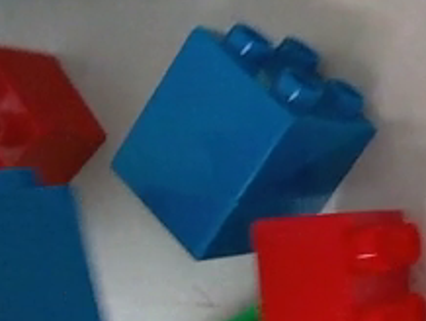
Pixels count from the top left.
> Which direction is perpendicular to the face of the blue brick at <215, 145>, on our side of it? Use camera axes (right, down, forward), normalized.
(-0.69, -0.04, -0.73)
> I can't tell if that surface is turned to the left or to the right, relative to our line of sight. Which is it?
Left.
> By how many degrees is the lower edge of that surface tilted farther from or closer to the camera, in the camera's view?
4 deg closer.
